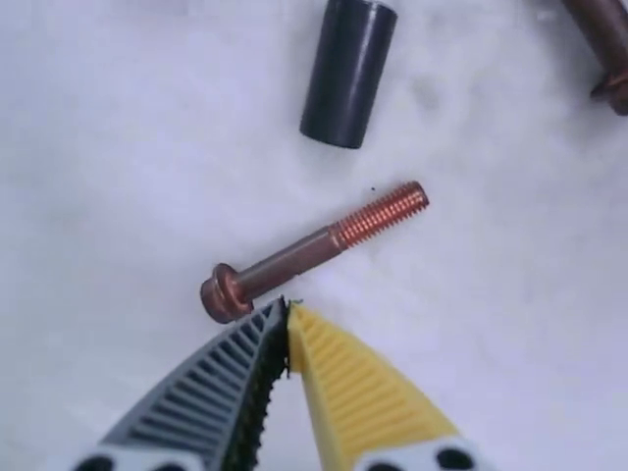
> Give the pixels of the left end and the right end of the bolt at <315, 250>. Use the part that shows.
<205, 308> and <424, 191>
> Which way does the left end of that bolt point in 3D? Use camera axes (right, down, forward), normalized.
x=-0.86, y=0.46, z=0.22
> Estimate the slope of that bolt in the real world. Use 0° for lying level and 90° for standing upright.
0 deg
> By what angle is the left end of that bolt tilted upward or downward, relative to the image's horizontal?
downward by 28 deg
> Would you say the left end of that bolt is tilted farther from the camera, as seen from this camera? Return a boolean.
true
